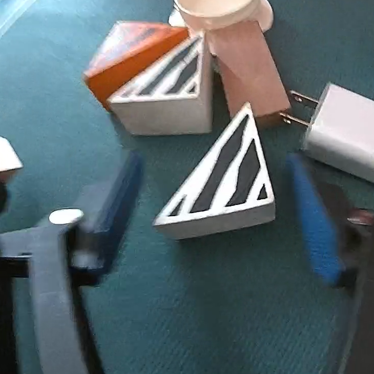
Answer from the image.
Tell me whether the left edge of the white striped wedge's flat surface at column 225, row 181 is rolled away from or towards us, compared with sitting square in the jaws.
away from us

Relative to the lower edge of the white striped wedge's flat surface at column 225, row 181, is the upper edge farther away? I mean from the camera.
yes

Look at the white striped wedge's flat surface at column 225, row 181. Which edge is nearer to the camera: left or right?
the right edge

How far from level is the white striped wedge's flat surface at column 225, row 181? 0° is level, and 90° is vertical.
1°

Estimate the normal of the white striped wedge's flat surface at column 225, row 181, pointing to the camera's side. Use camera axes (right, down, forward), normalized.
[-0.25, -0.33, -0.91]

